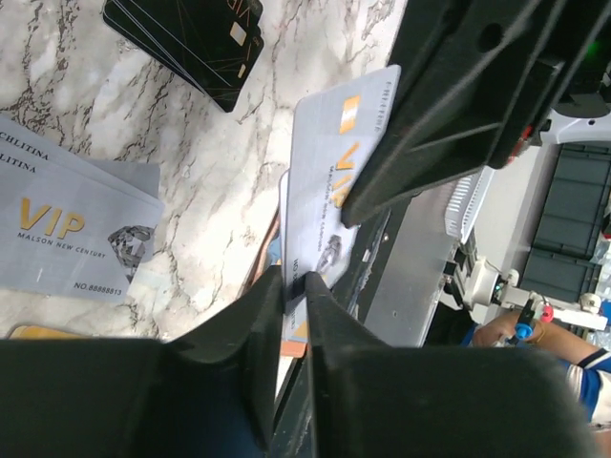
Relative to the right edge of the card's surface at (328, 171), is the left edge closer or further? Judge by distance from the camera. closer
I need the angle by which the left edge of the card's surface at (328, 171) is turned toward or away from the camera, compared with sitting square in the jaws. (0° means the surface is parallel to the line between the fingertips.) toward by 47 degrees
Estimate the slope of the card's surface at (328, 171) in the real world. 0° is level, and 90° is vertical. 14 degrees
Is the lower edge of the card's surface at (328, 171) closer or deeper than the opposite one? deeper
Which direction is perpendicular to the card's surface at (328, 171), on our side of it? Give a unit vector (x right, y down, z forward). [0.73, 0.46, -0.50]
